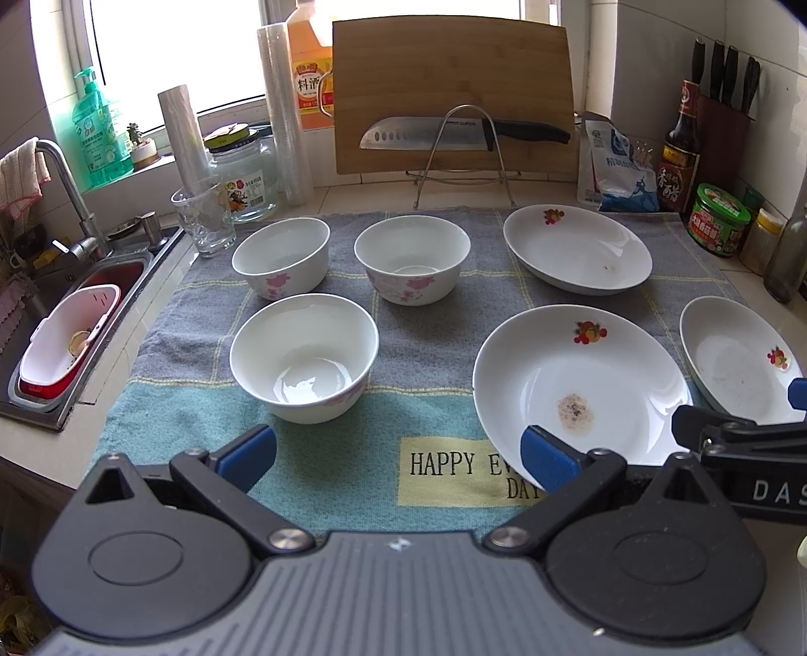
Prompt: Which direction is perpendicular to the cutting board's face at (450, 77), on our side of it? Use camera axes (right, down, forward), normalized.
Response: x=-0.03, y=0.36, z=-0.93

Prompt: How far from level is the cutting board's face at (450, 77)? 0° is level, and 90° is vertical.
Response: 66°

